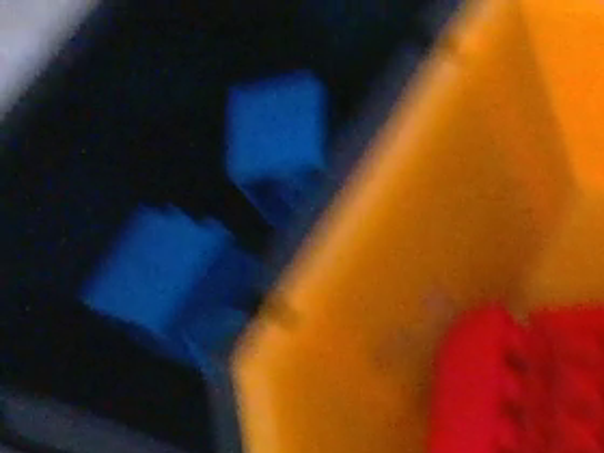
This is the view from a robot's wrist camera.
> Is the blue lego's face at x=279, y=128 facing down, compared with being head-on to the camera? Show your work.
Normal (right, down, forward): x=-0.43, y=-0.59, z=-0.68
Result: no
